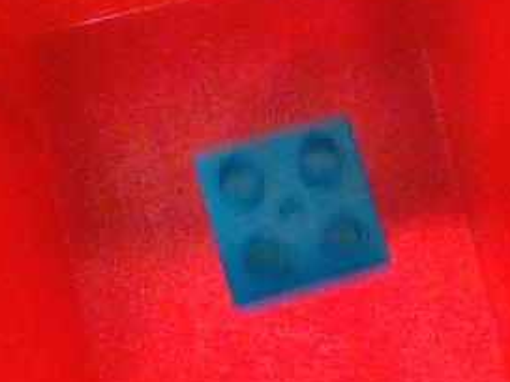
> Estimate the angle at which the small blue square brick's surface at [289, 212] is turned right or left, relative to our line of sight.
0°
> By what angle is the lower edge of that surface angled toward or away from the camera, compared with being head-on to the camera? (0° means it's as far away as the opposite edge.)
Toward by 2°
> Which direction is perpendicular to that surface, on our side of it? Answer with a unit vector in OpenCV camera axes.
[-0.05, -0.06, -1.00]
